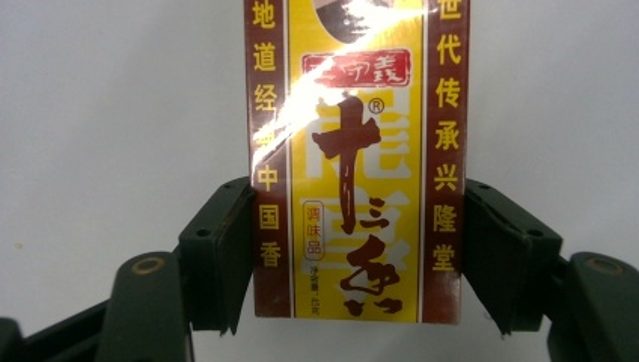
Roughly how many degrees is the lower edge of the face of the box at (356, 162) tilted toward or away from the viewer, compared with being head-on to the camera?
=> away by 4 deg
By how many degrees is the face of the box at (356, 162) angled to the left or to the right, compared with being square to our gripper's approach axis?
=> left by 8 deg
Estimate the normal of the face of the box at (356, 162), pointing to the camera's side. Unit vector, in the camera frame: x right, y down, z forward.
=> x=-0.13, y=0.12, z=-0.98
